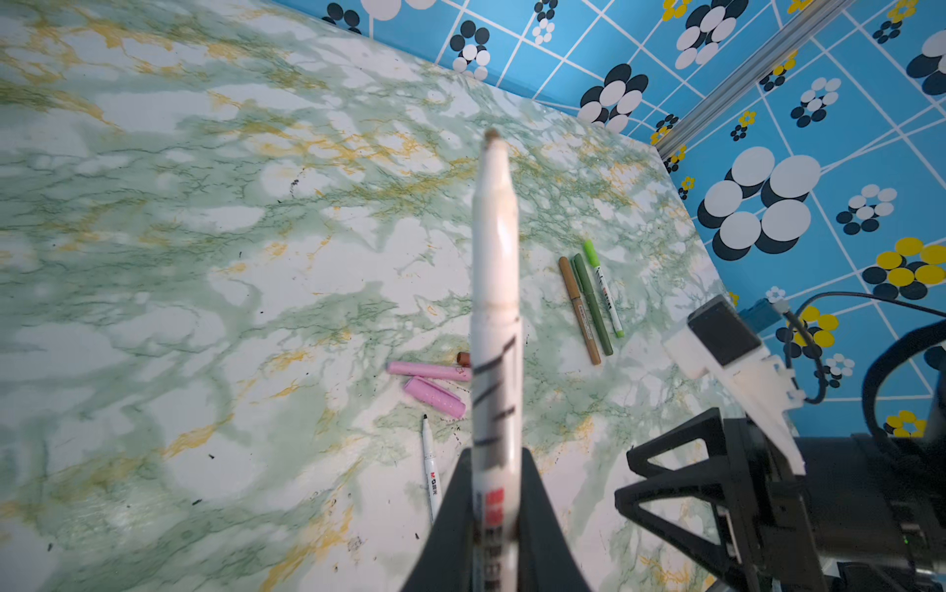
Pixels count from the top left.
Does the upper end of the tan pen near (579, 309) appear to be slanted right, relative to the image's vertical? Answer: no
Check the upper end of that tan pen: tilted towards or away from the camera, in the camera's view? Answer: away
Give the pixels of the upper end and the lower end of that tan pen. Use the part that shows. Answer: (562, 257) and (597, 364)
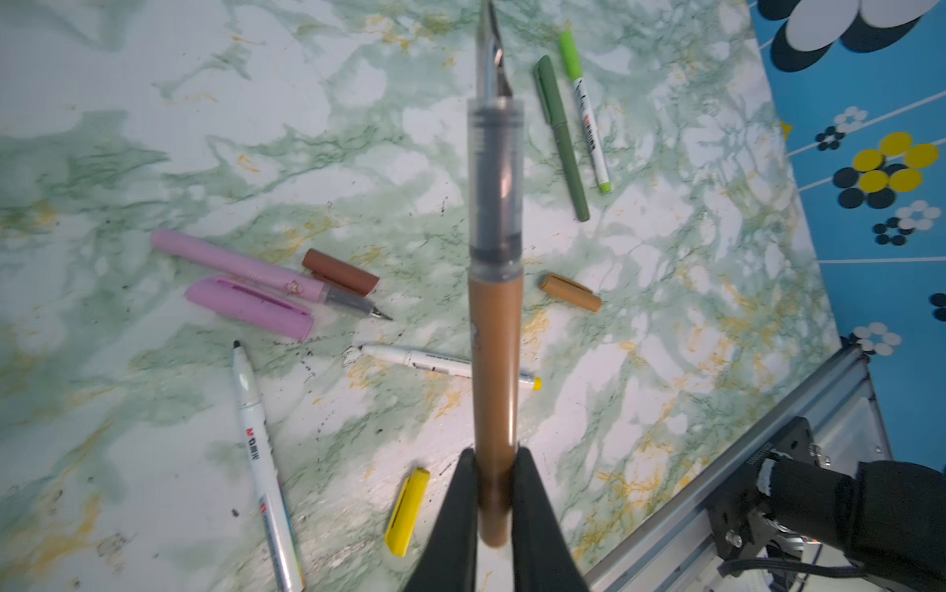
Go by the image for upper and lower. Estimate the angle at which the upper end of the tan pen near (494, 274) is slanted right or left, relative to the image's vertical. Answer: 1° left
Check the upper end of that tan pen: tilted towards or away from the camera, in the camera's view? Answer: towards
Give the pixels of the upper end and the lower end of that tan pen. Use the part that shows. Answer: (493, 0) and (498, 546)
